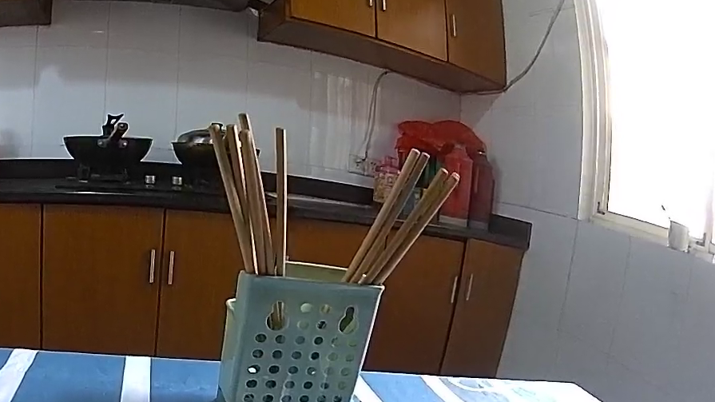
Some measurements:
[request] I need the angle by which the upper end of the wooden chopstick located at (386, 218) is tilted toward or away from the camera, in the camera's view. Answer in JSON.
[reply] {"direction": "toward", "degrees": 14}
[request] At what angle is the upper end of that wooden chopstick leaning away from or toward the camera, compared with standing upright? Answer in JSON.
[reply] {"direction": "toward", "degrees": 13}
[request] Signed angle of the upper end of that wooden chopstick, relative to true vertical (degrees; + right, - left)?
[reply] 21
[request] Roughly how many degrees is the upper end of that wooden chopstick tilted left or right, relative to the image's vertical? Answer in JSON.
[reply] {"direction": "right", "degrees": 29}
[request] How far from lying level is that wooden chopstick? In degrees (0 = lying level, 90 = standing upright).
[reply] 66°.
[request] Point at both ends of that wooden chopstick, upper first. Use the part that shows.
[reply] (421, 151) and (348, 284)
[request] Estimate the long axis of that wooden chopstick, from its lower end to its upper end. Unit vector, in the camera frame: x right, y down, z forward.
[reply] x=0.47, y=-0.85, z=-0.24
